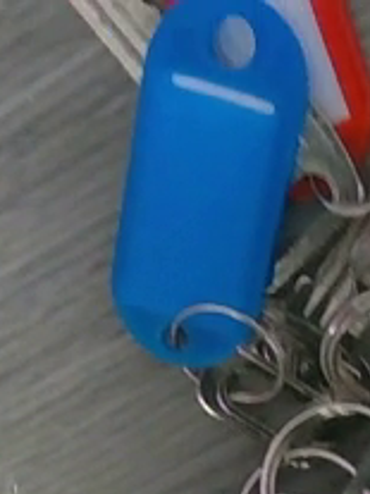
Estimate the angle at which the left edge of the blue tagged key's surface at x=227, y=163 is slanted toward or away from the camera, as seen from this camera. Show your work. Normal (right, down, forward): [-0.23, 0.06, -0.97]
Result: Away by 11 degrees.
